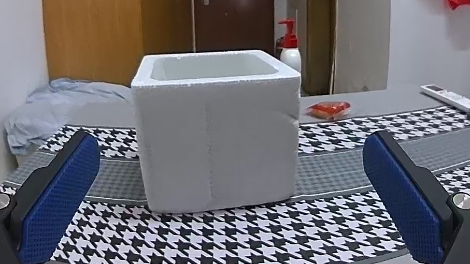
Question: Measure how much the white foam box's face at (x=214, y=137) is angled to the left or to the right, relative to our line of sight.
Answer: 9 degrees to the right.

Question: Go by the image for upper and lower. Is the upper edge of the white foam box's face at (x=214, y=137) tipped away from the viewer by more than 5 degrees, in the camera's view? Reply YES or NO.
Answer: NO

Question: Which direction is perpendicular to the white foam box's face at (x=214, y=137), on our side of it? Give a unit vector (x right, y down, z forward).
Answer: x=0.20, y=0.40, z=-0.89

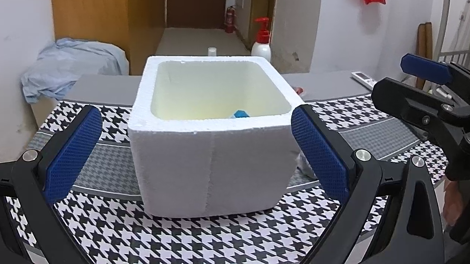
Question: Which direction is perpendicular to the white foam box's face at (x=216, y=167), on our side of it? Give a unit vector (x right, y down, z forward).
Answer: x=0.22, y=0.64, z=-0.73

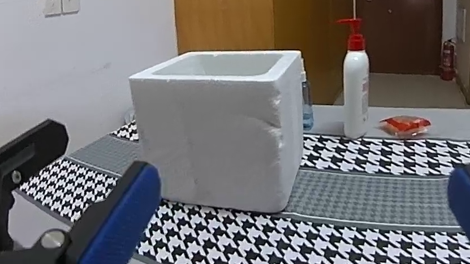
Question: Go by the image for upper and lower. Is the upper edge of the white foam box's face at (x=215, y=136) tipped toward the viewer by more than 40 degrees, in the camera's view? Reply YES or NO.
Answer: NO

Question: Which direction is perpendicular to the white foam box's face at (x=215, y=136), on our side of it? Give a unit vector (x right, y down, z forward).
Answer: x=-0.30, y=0.39, z=-0.87

